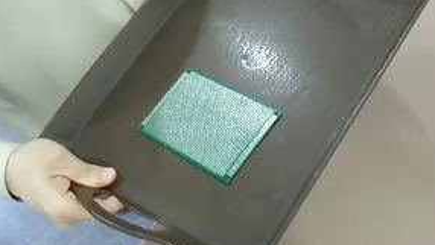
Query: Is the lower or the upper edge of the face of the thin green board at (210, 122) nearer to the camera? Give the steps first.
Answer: Normal (right, down, forward): x=-0.36, y=-0.53, z=-0.77
Result: lower
